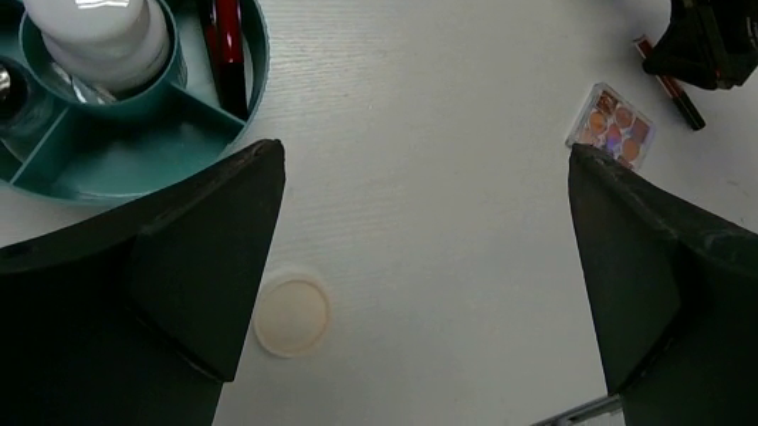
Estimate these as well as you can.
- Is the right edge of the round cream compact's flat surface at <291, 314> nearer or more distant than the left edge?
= More distant.
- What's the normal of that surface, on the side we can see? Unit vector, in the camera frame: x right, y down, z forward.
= [0.29, 0.00, -0.96]
